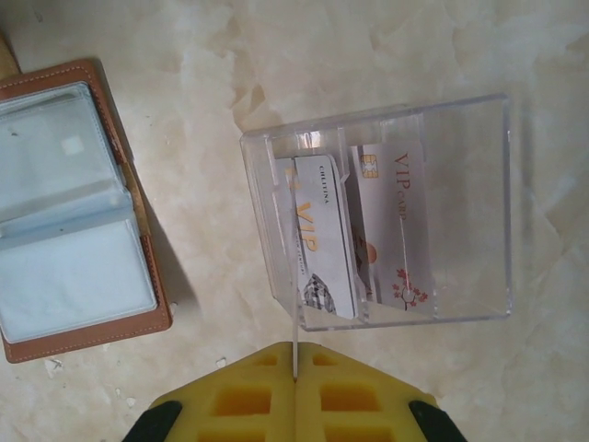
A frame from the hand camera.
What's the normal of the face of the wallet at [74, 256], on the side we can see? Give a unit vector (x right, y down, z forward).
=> [0.02, 0.18, -0.98]
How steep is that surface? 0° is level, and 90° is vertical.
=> 5°
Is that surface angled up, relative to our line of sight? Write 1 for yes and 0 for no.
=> 0
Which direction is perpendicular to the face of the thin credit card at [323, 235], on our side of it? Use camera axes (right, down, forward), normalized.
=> [-0.68, 0.31, -0.67]
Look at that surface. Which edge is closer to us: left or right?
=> right
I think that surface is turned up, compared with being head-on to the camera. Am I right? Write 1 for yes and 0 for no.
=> 0
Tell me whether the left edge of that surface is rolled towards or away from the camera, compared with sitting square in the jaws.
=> away
